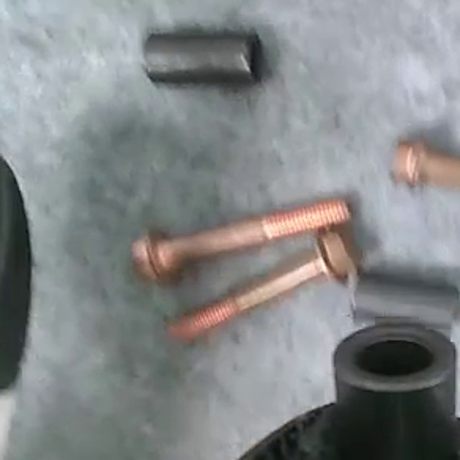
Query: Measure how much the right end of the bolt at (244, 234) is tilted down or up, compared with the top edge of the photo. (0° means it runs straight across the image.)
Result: Up by 15°.
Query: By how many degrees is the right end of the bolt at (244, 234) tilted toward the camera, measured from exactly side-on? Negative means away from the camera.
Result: 15
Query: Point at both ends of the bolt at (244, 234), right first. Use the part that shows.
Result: (348, 207) and (133, 263)
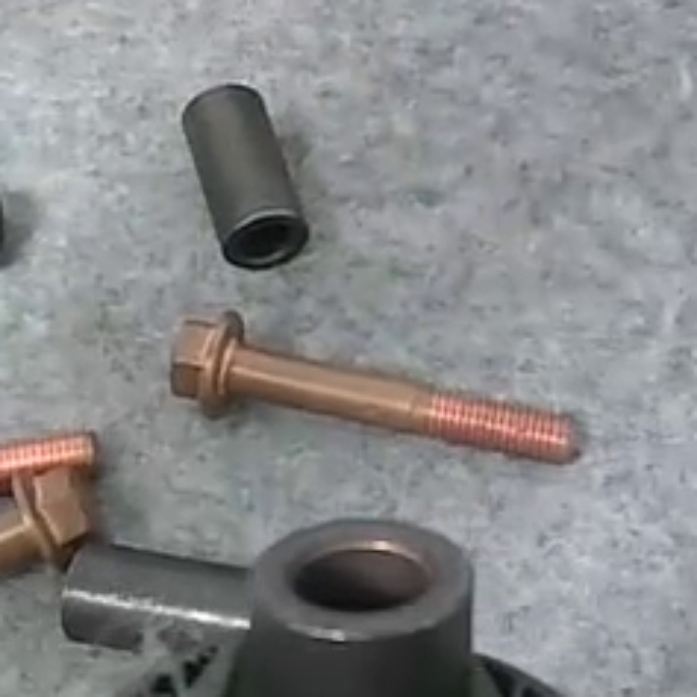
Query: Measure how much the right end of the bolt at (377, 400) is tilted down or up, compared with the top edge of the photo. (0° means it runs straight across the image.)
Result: Down by 12°.
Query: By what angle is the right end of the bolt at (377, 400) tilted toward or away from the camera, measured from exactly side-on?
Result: Toward by 6°.
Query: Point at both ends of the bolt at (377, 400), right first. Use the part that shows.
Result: (579, 445) and (172, 355)
